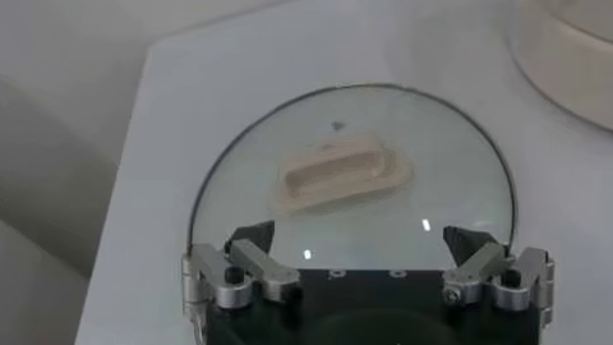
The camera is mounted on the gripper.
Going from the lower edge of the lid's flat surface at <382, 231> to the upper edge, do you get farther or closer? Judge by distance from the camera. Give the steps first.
Normal (right, down, forward): (-0.25, -0.59, -0.77)
Result: farther
